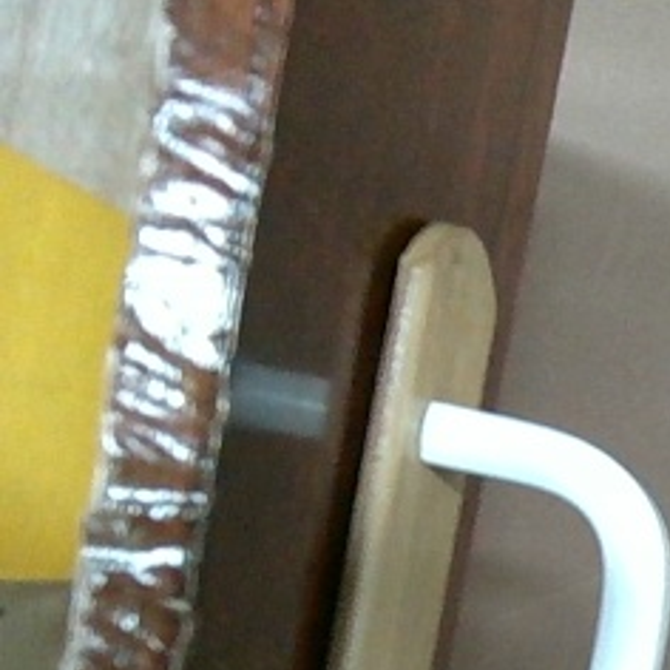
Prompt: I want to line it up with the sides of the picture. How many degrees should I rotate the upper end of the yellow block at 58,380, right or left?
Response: Turn it left by 8 degrees

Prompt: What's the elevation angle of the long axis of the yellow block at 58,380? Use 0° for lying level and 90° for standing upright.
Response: 2 degrees

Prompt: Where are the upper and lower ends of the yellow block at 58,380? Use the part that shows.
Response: 88,173 and 28,580

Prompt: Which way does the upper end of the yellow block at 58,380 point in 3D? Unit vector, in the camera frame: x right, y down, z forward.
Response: [0.20, -0.96, 0.17]

